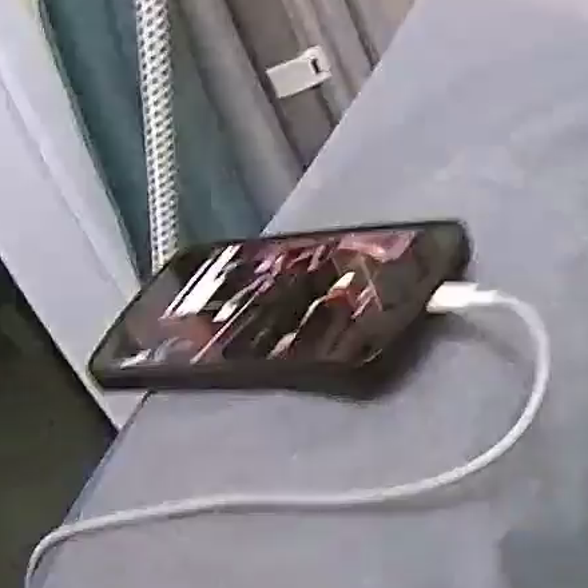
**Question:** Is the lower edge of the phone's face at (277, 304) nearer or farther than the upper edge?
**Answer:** nearer

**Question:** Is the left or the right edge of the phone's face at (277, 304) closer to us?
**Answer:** right

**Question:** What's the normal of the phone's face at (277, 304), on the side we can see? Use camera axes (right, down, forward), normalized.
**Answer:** (-0.44, -0.76, -0.48)

